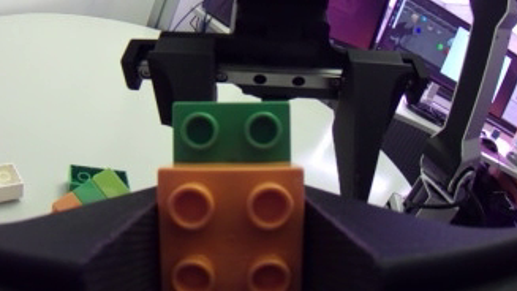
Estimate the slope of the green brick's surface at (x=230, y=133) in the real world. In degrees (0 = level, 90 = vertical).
72°

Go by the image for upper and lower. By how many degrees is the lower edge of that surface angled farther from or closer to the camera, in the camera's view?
farther from the camera by 7°

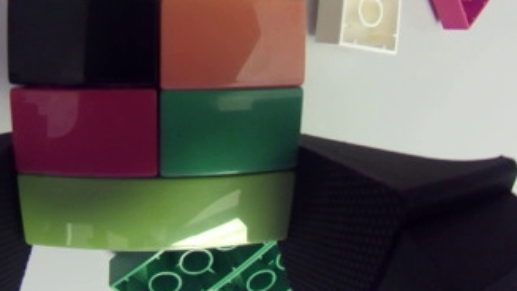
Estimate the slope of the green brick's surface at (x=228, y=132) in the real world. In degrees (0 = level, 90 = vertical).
2°

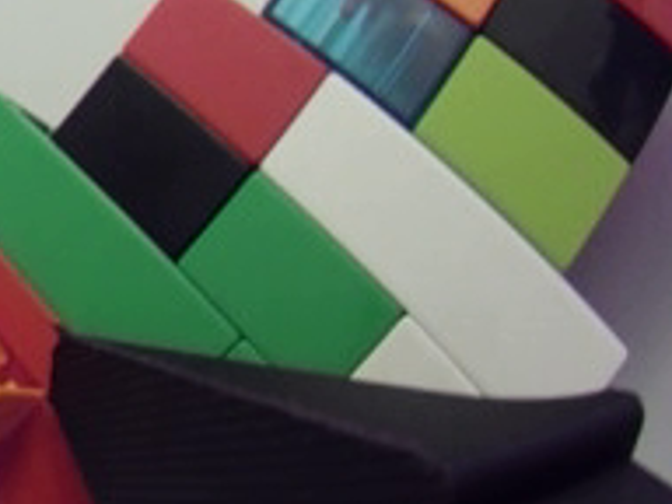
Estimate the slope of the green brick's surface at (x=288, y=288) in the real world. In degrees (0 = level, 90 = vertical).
19°

